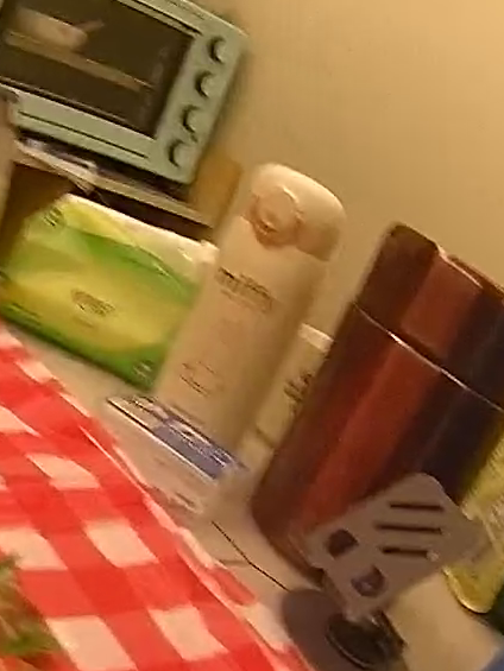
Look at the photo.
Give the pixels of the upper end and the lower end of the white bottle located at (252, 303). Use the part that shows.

(300, 174) and (198, 432)

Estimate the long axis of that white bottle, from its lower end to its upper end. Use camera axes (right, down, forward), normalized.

x=0.40, y=-0.89, z=-0.20

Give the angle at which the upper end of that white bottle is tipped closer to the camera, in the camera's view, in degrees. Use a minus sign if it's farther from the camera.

10

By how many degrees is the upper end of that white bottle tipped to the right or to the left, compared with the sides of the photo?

right by 22°

